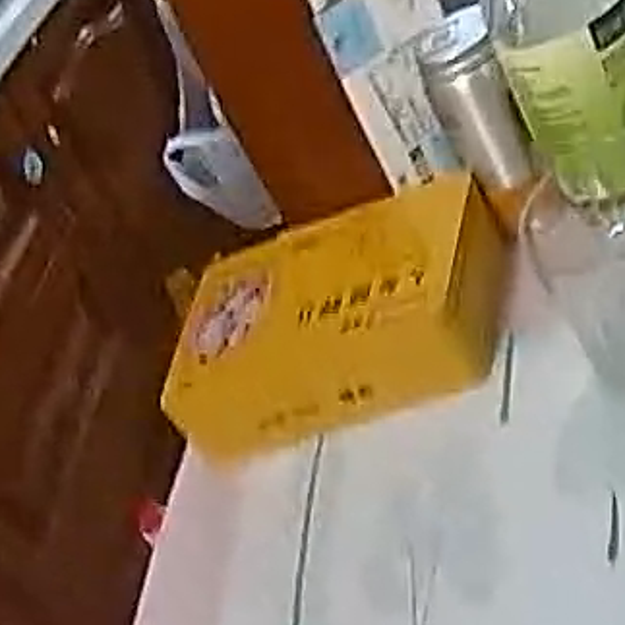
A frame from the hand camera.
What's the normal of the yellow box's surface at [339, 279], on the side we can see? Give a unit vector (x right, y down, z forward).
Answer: (-0.52, -0.67, -0.53)
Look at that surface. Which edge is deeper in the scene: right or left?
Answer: The left edge
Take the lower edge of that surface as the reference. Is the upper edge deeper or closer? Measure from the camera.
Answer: Deeper
